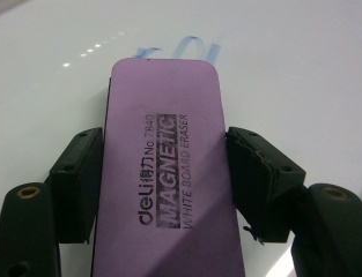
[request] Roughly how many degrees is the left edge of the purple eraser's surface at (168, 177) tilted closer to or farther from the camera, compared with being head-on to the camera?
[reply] closer by 7°
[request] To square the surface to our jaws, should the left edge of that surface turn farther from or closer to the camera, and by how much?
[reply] turn it farther from the camera by 1°
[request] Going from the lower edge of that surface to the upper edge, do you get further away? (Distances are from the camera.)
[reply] yes
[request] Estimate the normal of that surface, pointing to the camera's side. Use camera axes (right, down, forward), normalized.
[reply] [0.15, -0.42, -0.90]
